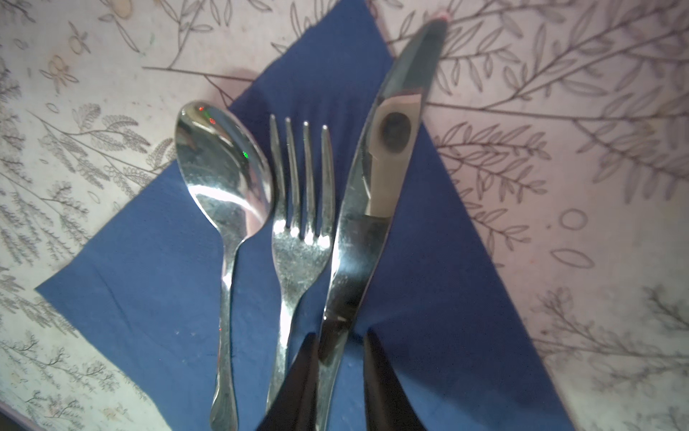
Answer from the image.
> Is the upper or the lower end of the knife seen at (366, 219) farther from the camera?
Lower
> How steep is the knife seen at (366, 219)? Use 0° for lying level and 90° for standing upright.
0 degrees
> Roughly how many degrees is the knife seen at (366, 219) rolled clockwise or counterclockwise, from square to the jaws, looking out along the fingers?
CW by 14 degrees
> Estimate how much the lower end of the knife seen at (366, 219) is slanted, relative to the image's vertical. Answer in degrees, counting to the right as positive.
-16
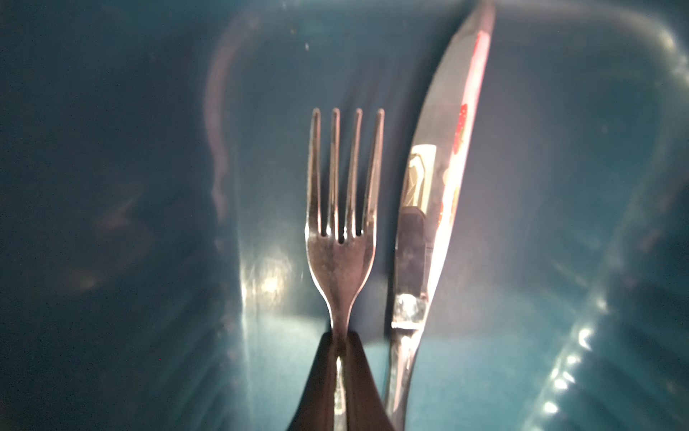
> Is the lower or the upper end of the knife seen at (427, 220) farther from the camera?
Lower
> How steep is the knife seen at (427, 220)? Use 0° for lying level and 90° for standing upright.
0 degrees
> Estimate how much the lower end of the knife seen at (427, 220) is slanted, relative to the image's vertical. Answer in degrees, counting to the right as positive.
-11
